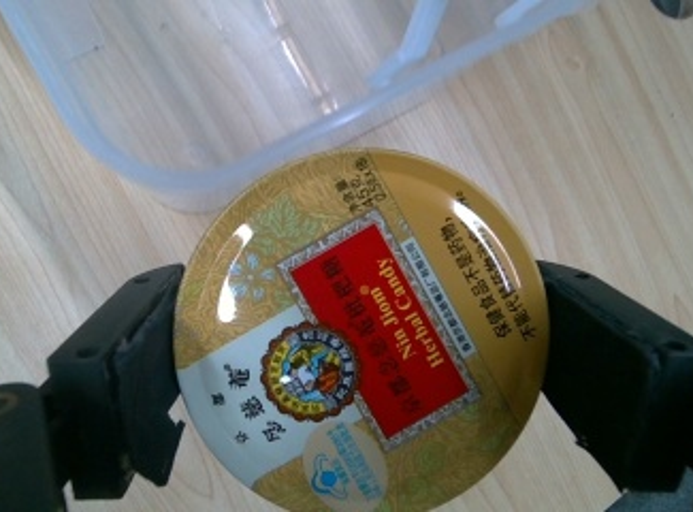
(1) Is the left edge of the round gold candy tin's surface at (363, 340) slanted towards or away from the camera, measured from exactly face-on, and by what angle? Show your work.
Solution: Normal (right, down, forward): [0.10, 0.04, -0.99]
Result: towards by 8 degrees
